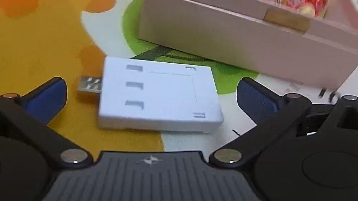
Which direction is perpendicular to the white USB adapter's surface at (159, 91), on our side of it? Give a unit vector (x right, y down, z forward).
[0.23, -0.54, -0.81]

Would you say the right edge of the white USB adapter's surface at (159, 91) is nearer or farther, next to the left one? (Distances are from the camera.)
Farther

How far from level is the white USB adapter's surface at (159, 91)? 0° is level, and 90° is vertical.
2°

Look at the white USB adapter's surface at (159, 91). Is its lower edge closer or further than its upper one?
Closer

